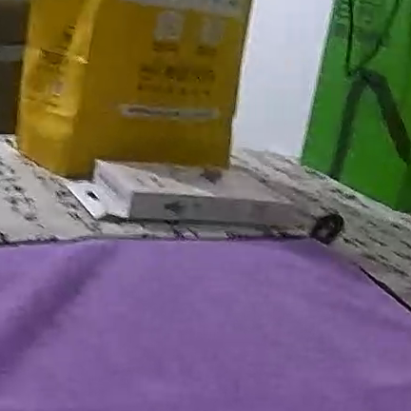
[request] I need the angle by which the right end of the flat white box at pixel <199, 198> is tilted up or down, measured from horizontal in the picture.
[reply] Down by 6°.
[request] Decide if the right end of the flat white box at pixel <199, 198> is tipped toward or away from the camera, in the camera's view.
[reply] Away.
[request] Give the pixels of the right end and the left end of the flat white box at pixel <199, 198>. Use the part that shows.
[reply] <309, 212> and <88, 188>
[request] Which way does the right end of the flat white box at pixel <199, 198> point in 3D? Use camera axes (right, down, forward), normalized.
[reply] x=0.95, y=0.10, z=0.29
